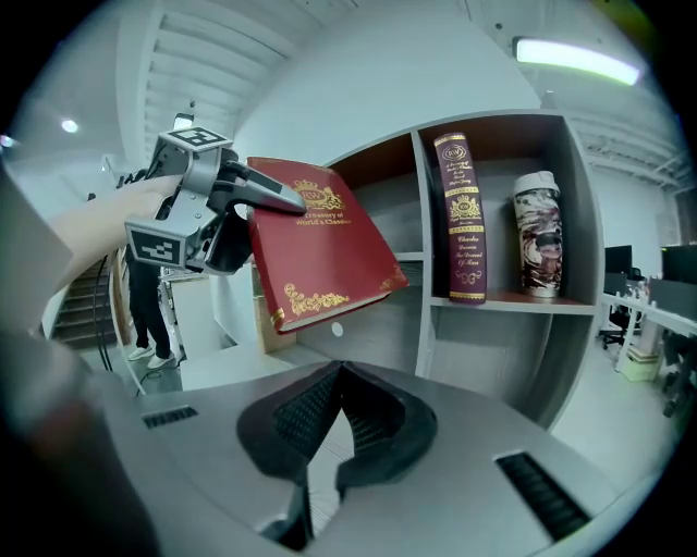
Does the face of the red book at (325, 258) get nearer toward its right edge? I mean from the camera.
no
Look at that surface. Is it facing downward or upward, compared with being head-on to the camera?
up
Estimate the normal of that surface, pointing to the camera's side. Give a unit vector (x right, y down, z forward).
[0.45, -0.50, -0.74]
